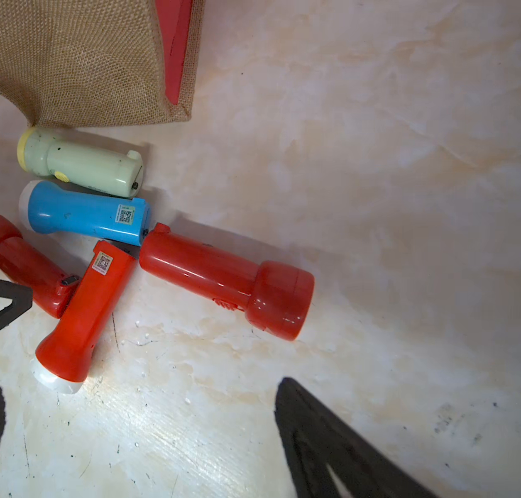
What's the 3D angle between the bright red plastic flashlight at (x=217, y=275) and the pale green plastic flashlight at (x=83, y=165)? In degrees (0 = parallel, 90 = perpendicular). 11 degrees
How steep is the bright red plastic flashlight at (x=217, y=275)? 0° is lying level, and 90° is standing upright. 5 degrees
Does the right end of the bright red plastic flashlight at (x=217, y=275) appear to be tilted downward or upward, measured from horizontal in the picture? down
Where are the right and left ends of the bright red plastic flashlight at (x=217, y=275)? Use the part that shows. (x=307, y=312) and (x=142, y=245)
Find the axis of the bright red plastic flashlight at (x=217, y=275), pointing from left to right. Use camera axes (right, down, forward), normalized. (0.95, 0.32, -0.06)
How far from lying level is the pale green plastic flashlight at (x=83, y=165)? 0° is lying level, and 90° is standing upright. 5 degrees
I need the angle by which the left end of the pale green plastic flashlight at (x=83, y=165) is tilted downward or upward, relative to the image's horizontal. 18 degrees up
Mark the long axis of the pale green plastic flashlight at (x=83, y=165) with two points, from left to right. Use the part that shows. (x=18, y=145) and (x=141, y=183)
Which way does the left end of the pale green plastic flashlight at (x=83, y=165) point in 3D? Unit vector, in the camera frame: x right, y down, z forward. (-0.94, -0.32, -0.13)
